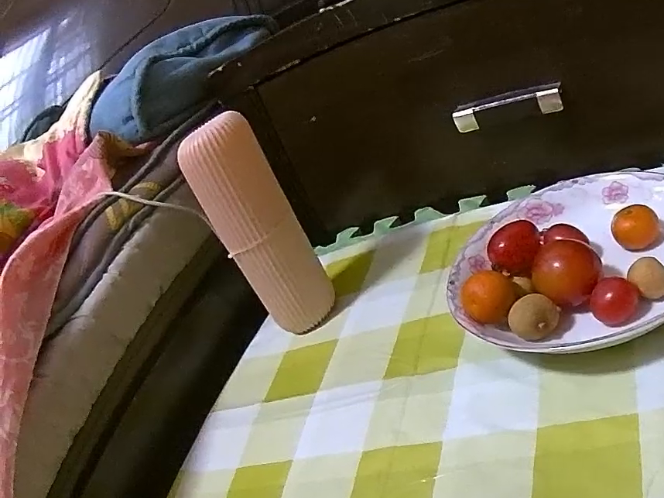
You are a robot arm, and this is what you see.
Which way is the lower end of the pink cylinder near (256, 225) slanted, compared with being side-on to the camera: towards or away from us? away from us
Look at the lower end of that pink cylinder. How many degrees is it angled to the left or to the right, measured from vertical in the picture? 28° to the right
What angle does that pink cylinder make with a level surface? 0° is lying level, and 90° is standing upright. 85°
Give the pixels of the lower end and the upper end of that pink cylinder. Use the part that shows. (314, 326) and (205, 122)
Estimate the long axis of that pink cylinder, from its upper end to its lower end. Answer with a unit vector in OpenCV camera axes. [0.44, 0.80, 0.41]
